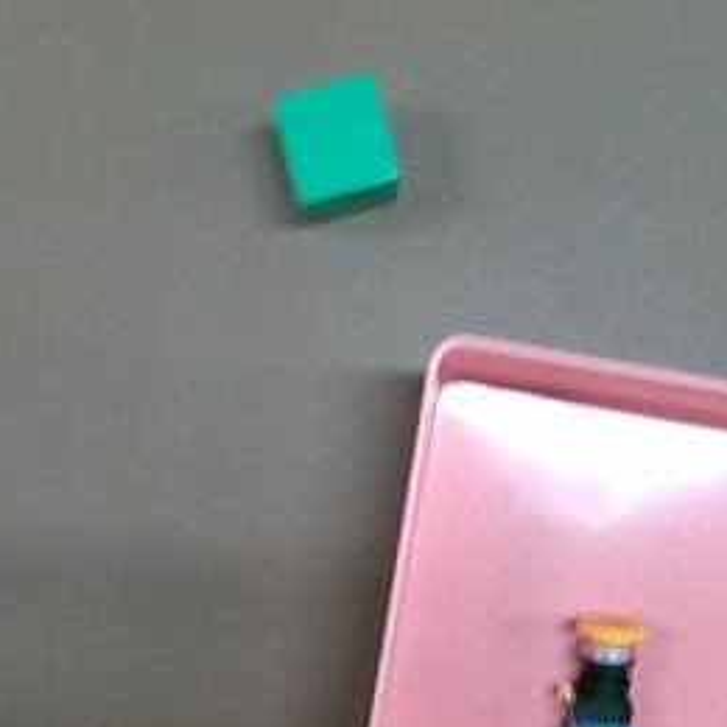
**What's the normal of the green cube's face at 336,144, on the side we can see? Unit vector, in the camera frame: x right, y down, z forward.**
x=-0.09, y=0.00, z=-1.00

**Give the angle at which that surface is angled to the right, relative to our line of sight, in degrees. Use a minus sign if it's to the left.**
-6

